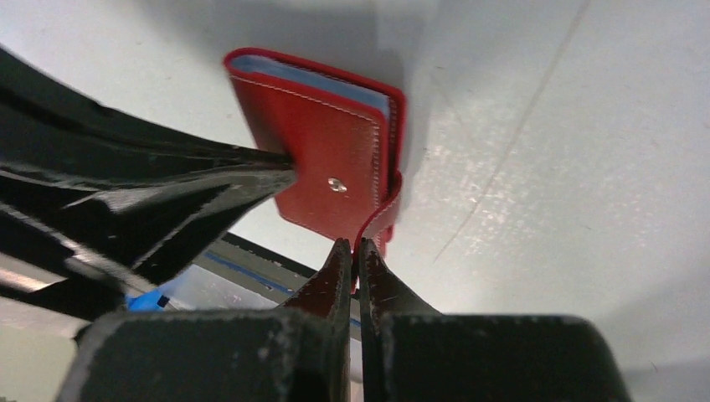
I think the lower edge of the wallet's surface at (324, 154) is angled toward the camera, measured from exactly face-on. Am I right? no
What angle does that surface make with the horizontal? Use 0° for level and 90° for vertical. 2°
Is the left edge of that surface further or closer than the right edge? further
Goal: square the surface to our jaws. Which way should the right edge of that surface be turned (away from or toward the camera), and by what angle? turn it away from the camera by 24°
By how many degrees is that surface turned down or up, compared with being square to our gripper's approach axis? down by 3°
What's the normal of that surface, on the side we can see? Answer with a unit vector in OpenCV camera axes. [-0.42, 0.73, -0.54]
